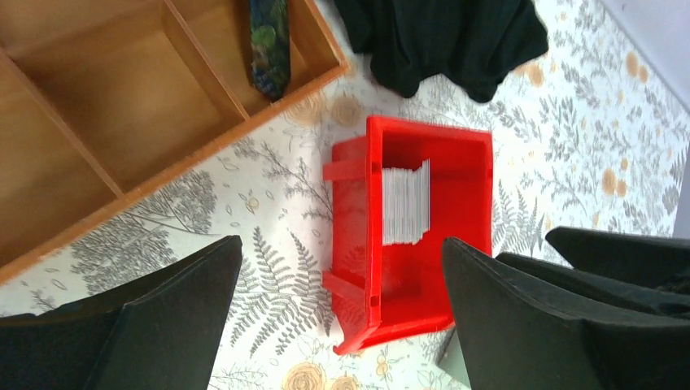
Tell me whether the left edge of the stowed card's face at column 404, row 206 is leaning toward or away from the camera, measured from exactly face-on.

toward

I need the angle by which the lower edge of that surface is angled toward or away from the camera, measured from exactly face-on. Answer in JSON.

{"direction": "away", "degrees": 3}

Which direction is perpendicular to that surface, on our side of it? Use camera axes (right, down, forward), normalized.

x=0.43, y=0.01, z=-0.90

